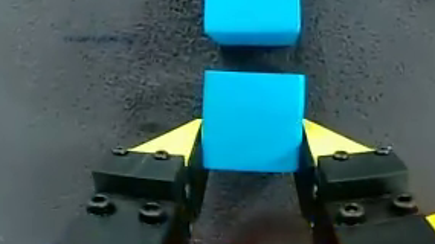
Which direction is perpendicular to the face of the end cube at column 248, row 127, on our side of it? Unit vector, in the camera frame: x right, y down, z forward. (-0.15, 0.14, -0.98)
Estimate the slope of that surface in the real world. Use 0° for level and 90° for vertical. 3 deg.
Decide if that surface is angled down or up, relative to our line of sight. Down.
